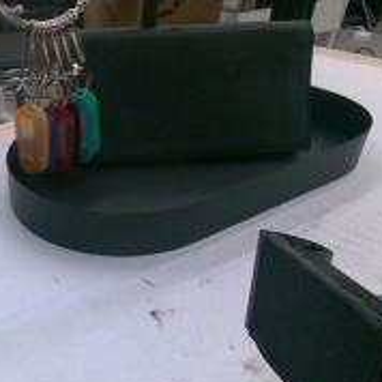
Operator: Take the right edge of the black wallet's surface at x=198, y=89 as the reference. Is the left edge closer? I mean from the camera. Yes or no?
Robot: Yes
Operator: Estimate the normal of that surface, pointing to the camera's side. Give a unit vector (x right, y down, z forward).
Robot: x=0.32, y=0.09, z=-0.94
